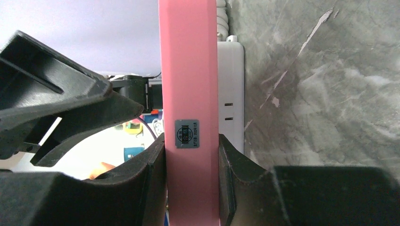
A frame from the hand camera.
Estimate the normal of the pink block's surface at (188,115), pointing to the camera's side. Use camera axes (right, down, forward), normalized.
x=0.03, y=0.13, z=-0.99
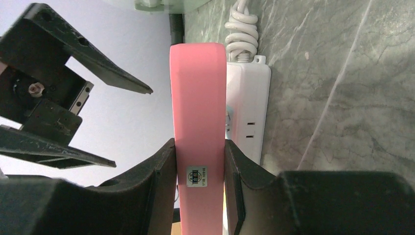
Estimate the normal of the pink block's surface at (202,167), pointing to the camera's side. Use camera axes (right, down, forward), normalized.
x=0.04, y=0.34, z=-0.94
